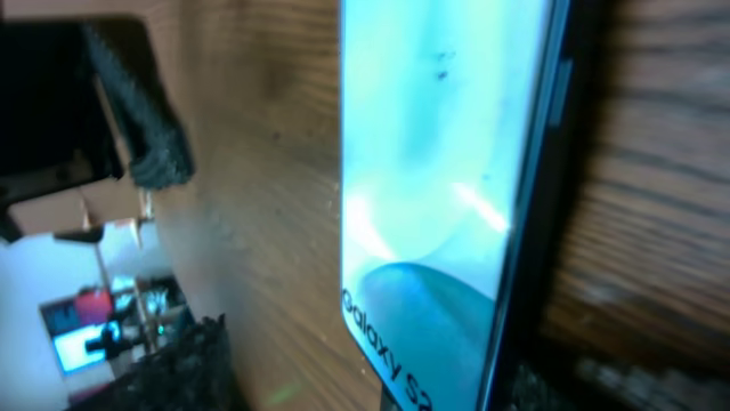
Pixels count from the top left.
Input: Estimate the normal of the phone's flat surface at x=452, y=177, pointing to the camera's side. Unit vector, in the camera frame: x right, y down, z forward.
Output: x=-0.80, y=0.17, z=-0.58
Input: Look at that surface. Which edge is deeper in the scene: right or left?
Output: left
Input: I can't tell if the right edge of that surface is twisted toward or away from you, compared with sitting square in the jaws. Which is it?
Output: toward
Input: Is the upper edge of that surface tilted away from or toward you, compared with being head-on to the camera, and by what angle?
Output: 9 degrees toward
